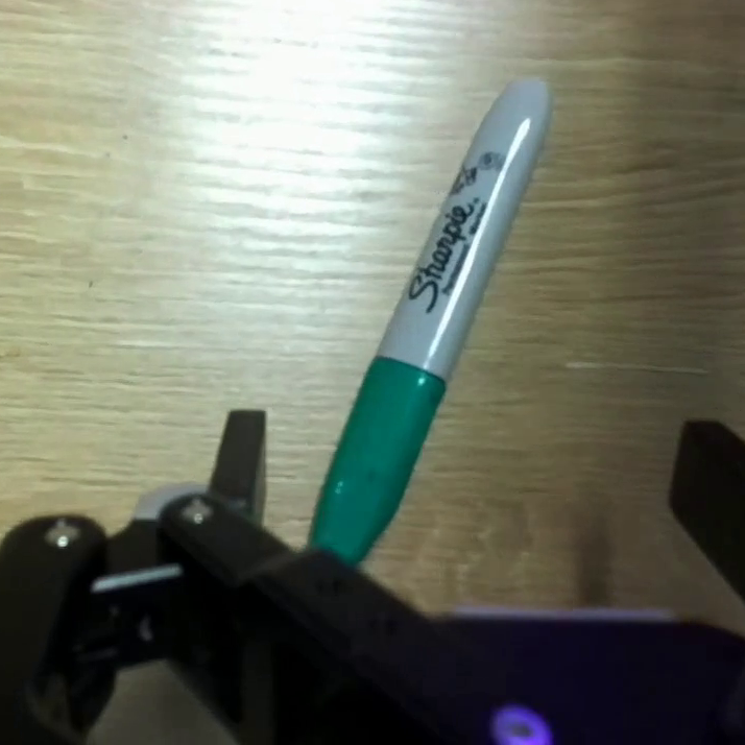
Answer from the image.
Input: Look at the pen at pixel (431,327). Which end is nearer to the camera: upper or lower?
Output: lower
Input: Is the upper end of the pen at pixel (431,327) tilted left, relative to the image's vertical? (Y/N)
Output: N
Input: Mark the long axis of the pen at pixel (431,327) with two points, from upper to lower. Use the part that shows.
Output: (532,78) and (337,557)
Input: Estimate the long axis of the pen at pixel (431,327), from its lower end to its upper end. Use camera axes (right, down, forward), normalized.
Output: [0.38, -0.91, 0.18]
